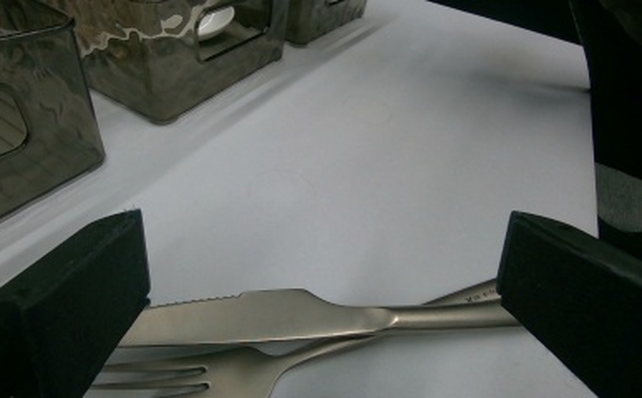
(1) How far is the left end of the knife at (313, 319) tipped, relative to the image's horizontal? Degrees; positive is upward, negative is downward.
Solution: -2
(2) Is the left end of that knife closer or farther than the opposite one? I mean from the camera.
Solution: closer
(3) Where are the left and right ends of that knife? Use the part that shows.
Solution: (121, 324) and (515, 312)
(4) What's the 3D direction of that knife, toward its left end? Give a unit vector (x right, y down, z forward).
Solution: x=-0.94, y=-0.06, z=-0.34
